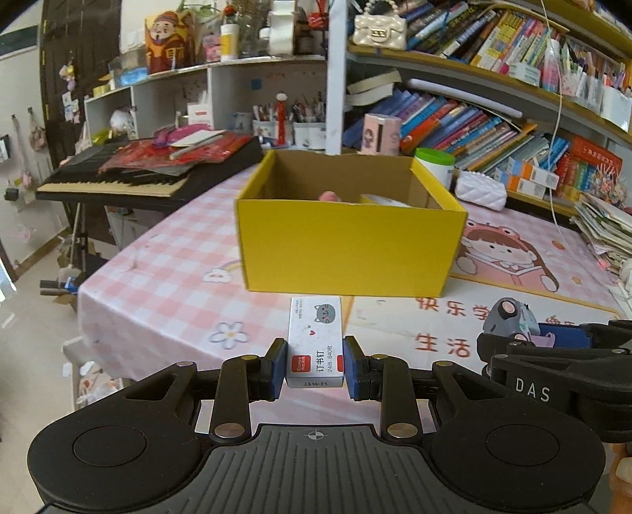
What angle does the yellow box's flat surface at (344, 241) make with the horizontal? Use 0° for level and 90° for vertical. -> 89 degrees
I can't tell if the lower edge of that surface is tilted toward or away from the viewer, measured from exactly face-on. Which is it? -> away from the viewer
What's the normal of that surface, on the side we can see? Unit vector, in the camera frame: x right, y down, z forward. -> [-0.03, 0.57, -0.82]
